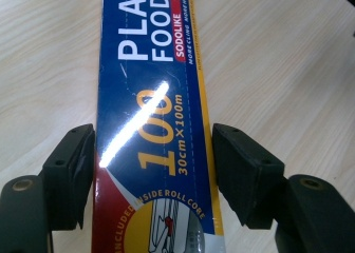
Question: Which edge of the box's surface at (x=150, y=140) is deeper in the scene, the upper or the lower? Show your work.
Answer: Normal (right, down, forward): (0.19, -0.39, -0.90)
Result: Upper

